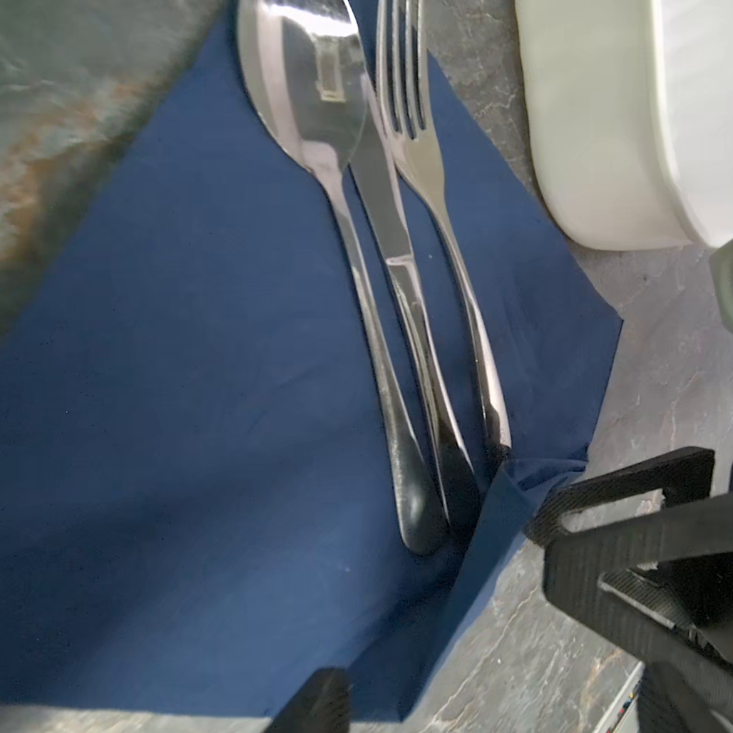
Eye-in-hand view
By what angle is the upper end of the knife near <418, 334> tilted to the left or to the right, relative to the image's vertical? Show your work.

Ends: upper <353, 88>; lower <474, 541>
Result: 15 degrees left

